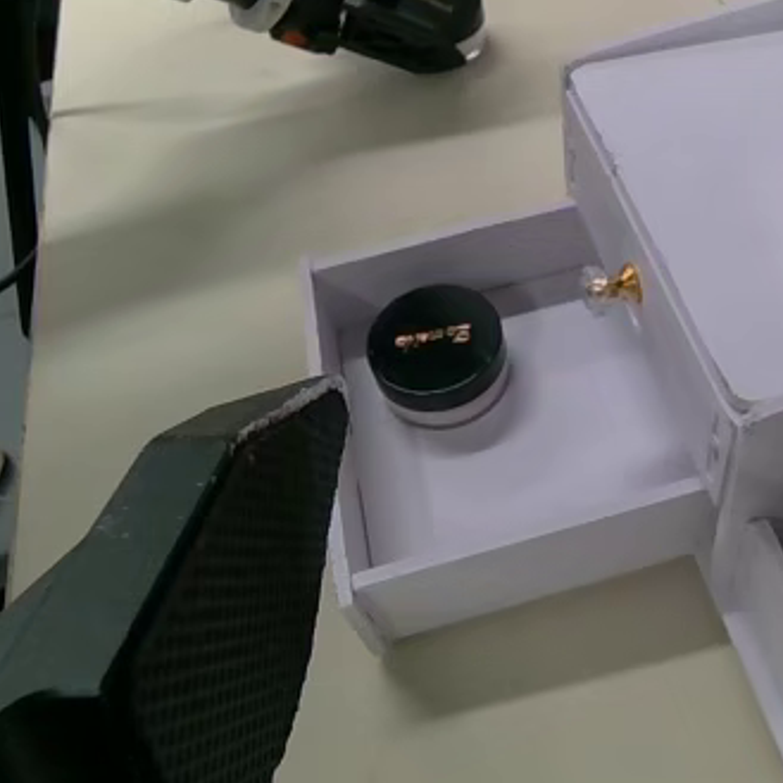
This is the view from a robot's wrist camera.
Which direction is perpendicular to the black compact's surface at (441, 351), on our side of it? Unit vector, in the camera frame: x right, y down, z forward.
x=-0.23, y=-0.46, z=-0.86
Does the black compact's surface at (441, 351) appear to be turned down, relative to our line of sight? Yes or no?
No.
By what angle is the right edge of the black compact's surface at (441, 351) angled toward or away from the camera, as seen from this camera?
12 degrees toward.
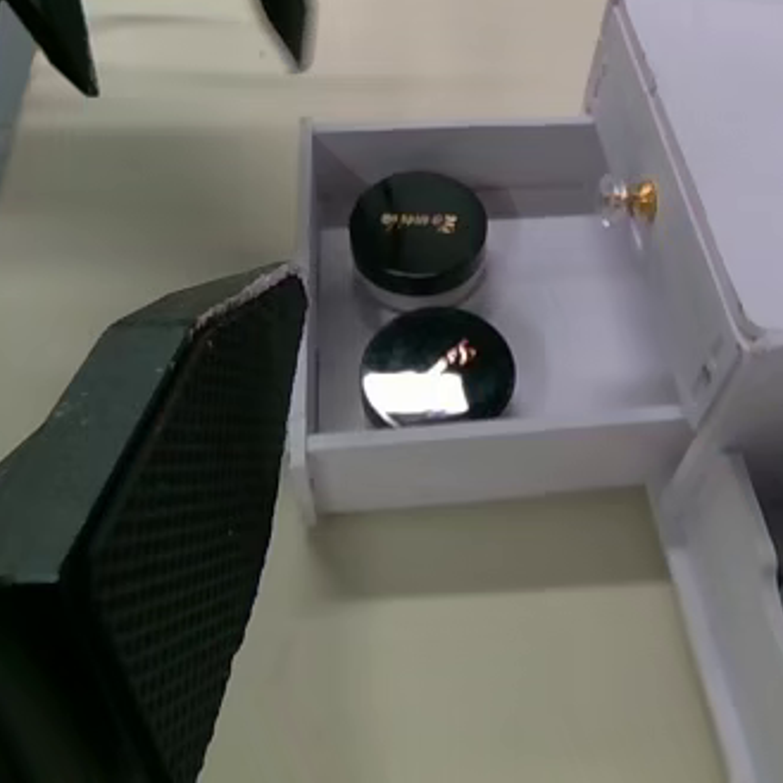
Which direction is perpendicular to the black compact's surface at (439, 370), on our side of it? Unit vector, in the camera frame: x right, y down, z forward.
x=-0.09, y=-0.45, z=-0.89
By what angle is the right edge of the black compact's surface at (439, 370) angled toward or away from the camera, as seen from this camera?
3 degrees toward.
